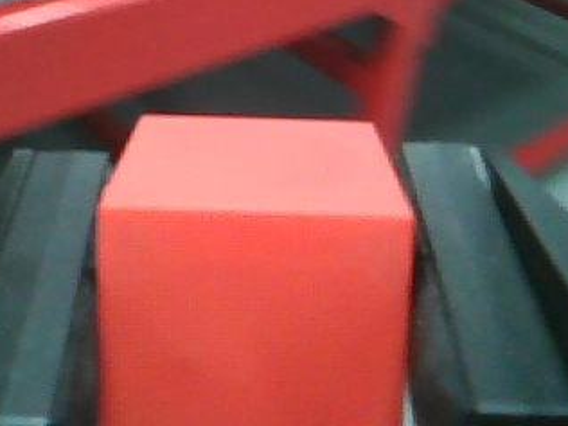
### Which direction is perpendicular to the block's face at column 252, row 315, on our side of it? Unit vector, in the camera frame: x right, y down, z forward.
[0.05, 0.44, -0.89]

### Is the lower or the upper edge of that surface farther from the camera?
the lower edge

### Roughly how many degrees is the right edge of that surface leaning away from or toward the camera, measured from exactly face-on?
1° away from the camera

